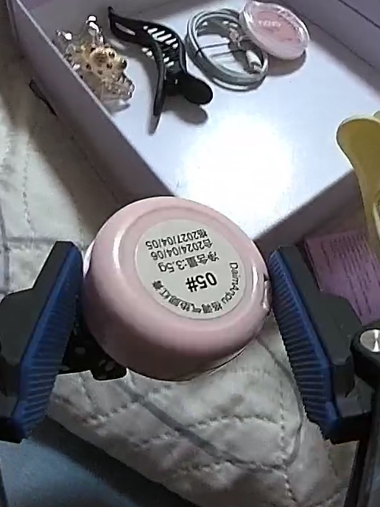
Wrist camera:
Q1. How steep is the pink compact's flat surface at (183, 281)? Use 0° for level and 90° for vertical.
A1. 12 degrees

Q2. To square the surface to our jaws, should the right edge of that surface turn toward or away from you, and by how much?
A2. turn it toward me by 17 degrees

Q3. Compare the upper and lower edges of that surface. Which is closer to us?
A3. lower

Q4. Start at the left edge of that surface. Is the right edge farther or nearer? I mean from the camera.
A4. farther

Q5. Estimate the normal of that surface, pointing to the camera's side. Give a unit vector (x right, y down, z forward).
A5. (0.33, -0.54, -0.78)

